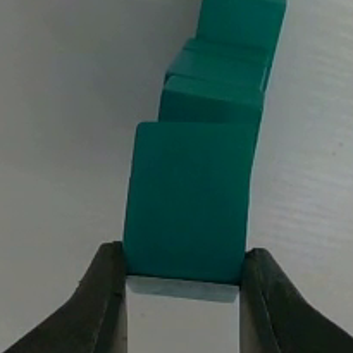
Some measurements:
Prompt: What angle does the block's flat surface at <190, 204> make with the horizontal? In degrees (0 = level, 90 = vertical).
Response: 41°

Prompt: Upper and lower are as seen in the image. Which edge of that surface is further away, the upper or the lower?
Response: the upper edge

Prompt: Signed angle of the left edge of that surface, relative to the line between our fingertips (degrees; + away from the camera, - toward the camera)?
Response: 1

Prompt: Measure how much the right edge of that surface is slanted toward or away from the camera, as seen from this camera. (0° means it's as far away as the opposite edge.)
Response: 2° toward the camera

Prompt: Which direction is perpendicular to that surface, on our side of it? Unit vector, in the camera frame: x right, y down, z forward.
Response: (-0.05, -0.28, -0.96)

